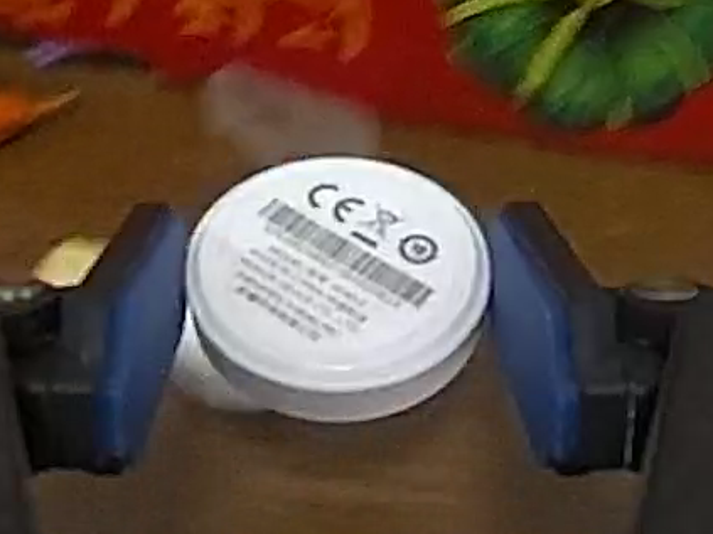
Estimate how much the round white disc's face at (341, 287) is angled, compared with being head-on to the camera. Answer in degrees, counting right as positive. 0
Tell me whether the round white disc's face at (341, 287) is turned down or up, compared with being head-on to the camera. up
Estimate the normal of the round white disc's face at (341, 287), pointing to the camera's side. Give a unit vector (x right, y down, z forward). [0.01, -0.66, -0.75]
